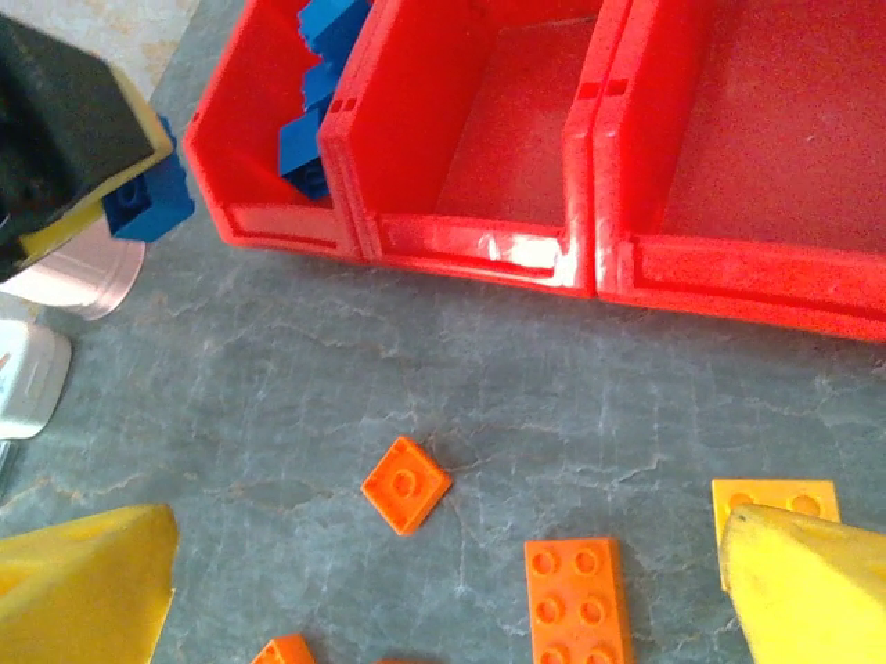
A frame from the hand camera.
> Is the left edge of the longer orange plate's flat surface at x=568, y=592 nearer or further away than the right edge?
further away
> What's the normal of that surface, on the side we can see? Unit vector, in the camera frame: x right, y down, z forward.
(-0.45, -0.32, -0.84)
